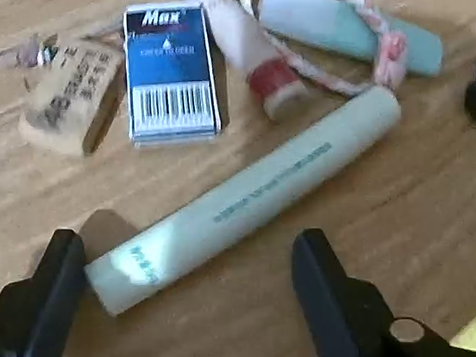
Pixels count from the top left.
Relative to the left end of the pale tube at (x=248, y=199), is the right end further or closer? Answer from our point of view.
Further

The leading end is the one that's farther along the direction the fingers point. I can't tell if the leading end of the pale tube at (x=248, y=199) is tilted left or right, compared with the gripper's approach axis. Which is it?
Right

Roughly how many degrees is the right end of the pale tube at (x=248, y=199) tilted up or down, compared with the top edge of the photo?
Up by 34 degrees

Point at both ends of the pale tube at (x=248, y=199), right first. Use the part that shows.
(x=394, y=96) and (x=96, y=294)

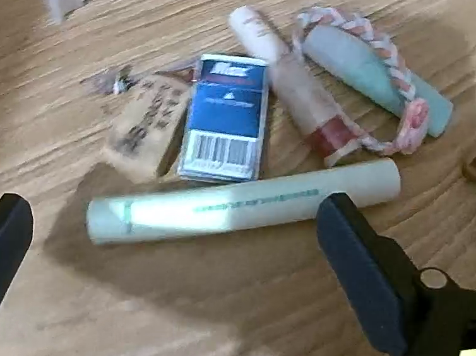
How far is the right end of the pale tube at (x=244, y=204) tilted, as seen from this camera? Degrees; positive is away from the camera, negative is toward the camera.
6

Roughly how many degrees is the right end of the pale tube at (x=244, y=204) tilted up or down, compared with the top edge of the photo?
Up by 10 degrees

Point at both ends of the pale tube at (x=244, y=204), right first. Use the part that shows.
(x=398, y=170) and (x=87, y=225)

